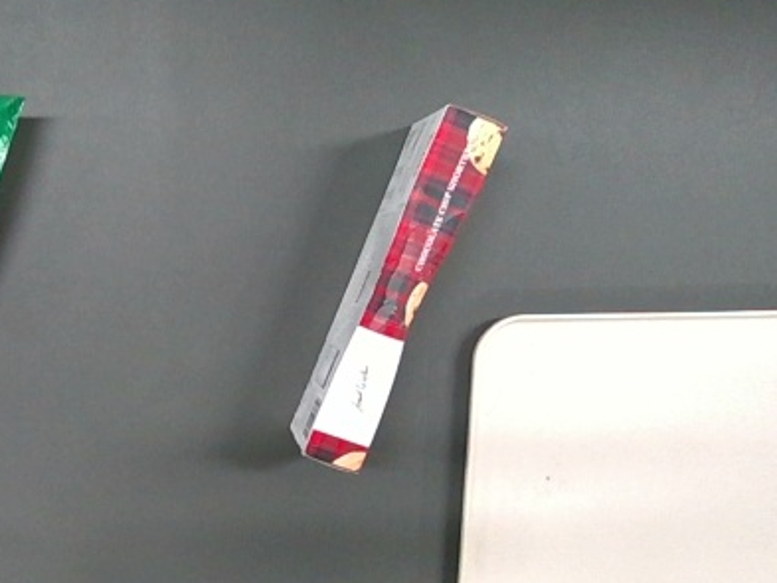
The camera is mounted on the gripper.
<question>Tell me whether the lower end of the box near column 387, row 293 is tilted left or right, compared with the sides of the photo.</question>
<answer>Left.</answer>
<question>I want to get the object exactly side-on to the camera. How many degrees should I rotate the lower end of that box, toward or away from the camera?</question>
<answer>Turn it away from the camera by 4°.</answer>
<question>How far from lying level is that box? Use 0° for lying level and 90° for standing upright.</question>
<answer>1°.</answer>
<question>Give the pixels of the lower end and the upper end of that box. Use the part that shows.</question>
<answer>column 319, row 460 and column 462, row 109</answer>
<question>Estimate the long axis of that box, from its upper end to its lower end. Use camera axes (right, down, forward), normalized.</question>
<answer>[-0.35, 0.93, -0.06]</answer>
